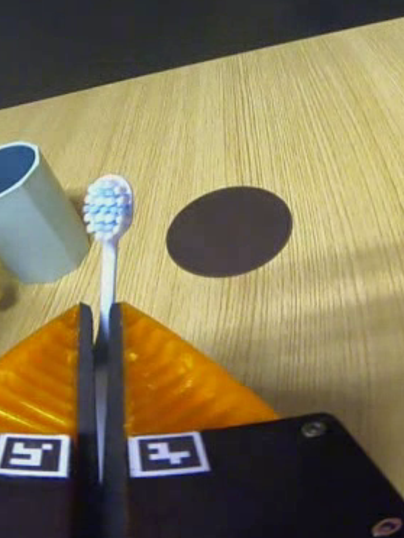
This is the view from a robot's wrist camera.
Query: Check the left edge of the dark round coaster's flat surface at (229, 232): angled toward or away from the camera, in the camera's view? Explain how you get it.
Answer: Normal (right, down, forward): (-0.24, -0.58, -0.78)
Result: away
